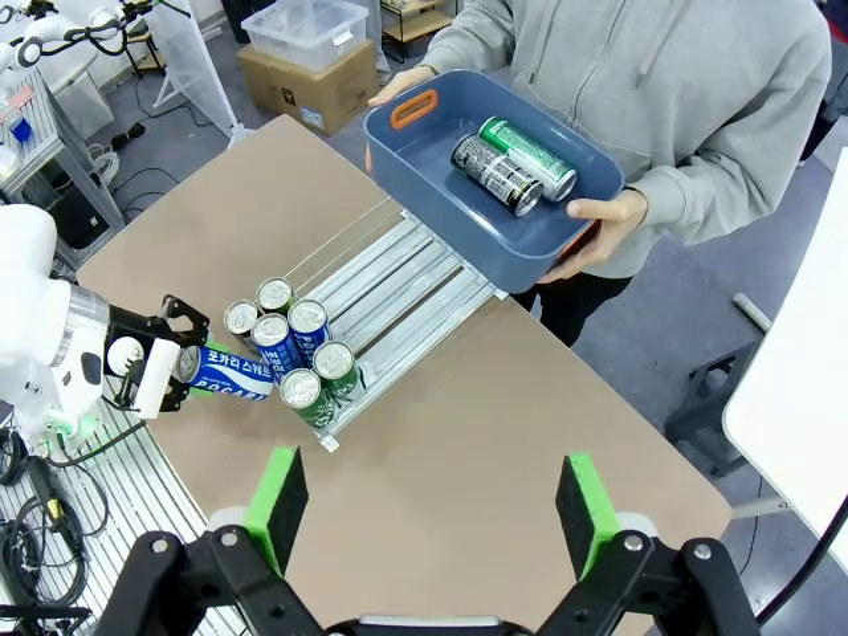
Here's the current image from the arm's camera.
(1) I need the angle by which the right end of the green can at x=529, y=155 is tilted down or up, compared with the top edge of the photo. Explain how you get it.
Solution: Ends: right x=571, y=190; left x=485, y=121
Result: 39 degrees down
